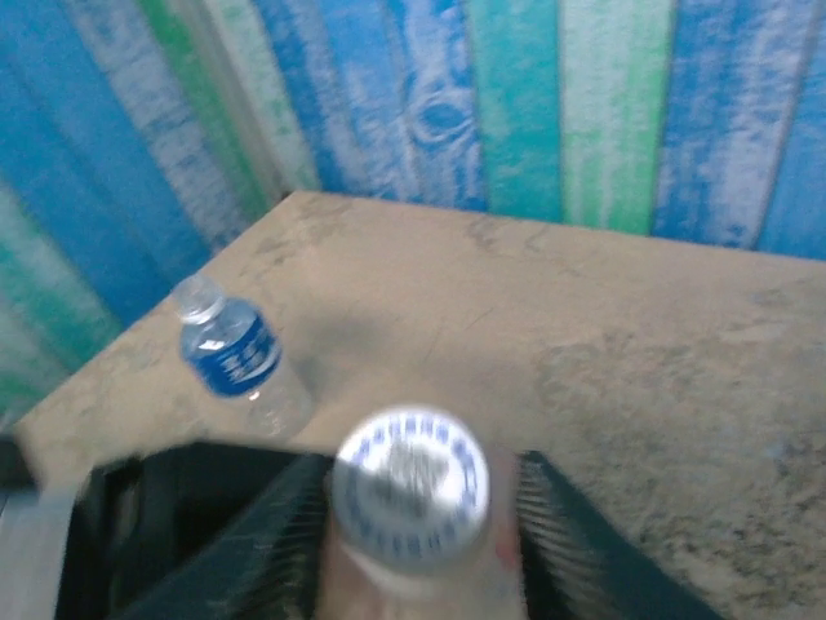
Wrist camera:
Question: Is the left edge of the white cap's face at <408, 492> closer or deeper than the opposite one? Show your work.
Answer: Normal (right, down, forward): x=-0.13, y=-0.55, z=-0.83
Result: deeper

